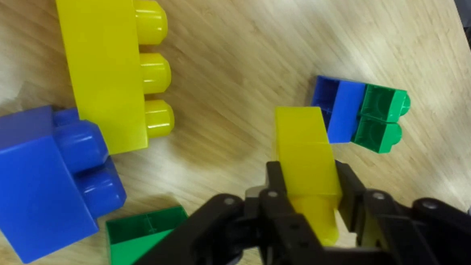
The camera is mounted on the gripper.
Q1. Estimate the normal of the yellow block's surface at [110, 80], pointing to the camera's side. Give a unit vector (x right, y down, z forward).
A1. x=0.46, y=0.37, z=-0.80

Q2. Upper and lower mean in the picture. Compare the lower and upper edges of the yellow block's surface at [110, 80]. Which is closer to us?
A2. Upper

